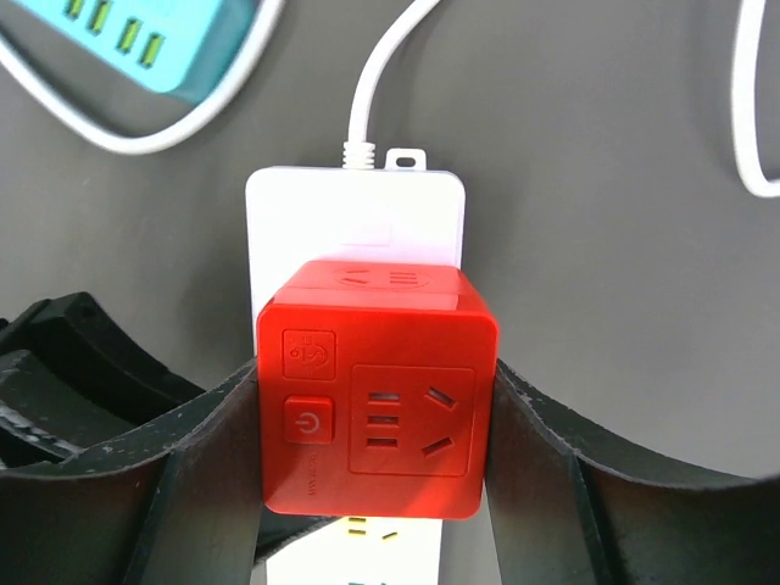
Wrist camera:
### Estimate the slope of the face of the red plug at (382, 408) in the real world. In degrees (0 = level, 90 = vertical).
6 degrees.

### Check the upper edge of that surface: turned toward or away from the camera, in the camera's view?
Toward the camera.

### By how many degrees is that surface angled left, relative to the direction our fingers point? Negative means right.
0

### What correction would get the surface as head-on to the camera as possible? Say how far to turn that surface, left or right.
0 degrees.

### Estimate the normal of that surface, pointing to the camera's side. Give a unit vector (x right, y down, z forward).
[0.01, 0.24, -0.97]

